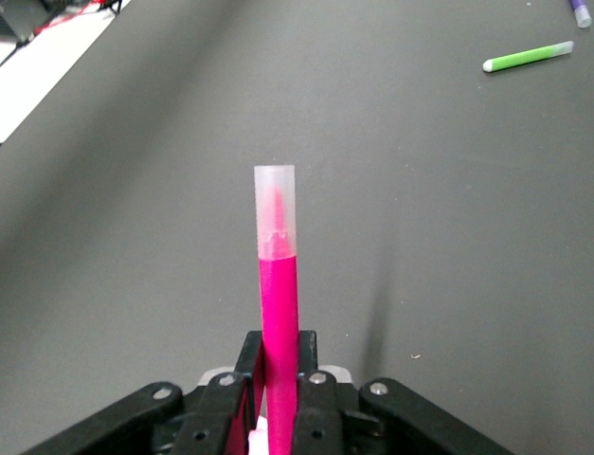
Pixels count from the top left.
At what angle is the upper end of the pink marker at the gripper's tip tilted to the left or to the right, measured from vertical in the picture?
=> to the left by 2 degrees
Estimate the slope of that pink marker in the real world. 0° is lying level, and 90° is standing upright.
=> 31 degrees
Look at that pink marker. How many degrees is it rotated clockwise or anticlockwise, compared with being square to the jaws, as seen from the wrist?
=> anticlockwise by 1 degree
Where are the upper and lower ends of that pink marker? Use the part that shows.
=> (274, 166) and (283, 454)
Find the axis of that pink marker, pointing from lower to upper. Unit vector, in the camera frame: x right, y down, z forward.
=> (-0.03, -1.00, 0.01)
